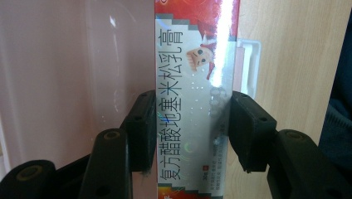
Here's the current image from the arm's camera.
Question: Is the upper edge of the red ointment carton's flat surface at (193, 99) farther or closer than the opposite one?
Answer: Closer

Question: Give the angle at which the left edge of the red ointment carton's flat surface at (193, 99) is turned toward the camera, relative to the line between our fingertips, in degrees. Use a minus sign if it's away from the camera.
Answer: 1

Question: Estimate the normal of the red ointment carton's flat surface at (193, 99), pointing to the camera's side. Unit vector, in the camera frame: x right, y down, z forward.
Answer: (0.02, 0.18, -0.98)

